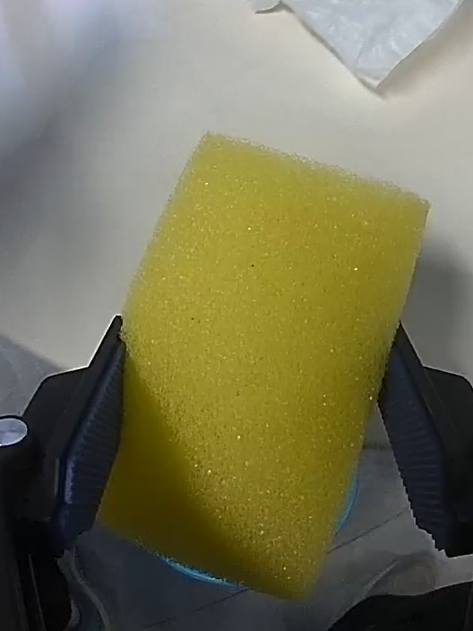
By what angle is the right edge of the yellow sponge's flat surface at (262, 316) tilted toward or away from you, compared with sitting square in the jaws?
Toward me by 5 degrees
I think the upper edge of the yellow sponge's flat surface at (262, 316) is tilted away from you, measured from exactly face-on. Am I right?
Yes
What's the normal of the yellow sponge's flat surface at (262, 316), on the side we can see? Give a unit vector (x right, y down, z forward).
[-0.11, -0.24, -0.96]
